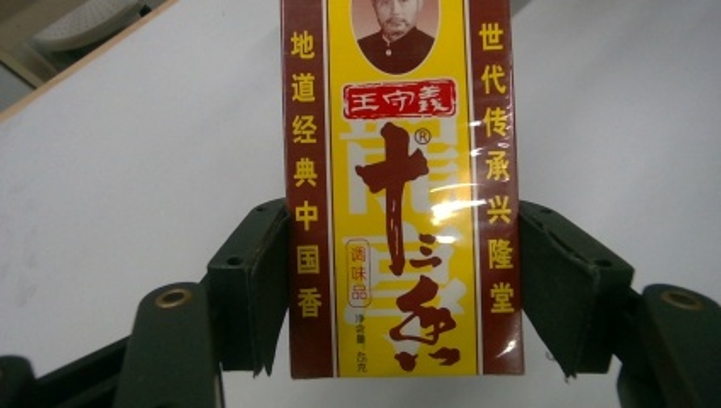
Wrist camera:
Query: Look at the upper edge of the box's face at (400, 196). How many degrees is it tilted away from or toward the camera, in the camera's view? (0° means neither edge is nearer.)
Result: Away by 2 degrees.
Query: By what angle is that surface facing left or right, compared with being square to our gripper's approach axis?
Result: Left by 3 degrees.
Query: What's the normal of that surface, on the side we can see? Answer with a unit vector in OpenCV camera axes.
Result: [-0.05, -0.01, -1.00]
